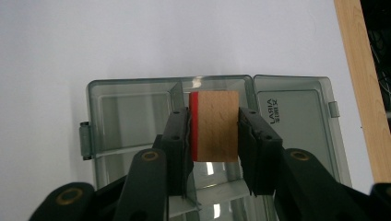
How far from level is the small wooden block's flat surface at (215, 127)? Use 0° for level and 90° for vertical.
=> 19°
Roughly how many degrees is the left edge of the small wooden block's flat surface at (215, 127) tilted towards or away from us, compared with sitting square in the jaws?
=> towards by 2°
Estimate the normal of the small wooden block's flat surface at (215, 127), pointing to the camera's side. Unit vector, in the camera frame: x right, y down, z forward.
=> [0.04, 0.00, -1.00]
